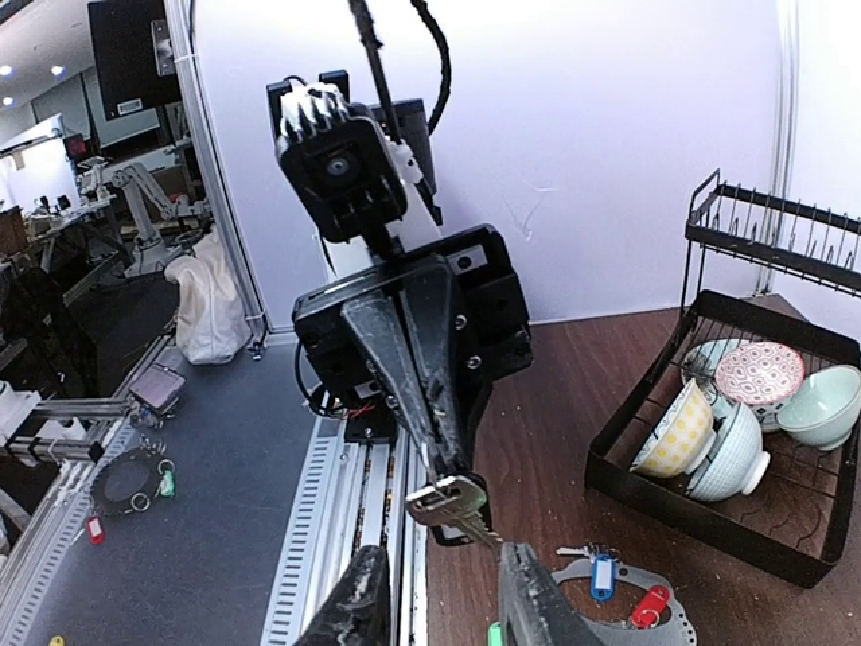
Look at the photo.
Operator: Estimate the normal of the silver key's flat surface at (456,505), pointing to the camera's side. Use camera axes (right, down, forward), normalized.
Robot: x=0.15, y=0.11, z=-0.98
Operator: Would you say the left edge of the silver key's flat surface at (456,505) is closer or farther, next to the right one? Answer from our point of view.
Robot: closer
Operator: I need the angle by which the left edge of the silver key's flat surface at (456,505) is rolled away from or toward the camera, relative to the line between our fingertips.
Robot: 10 degrees toward
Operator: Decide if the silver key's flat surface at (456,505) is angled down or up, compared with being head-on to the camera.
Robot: down
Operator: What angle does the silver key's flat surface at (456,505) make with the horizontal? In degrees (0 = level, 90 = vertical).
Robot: 66 degrees
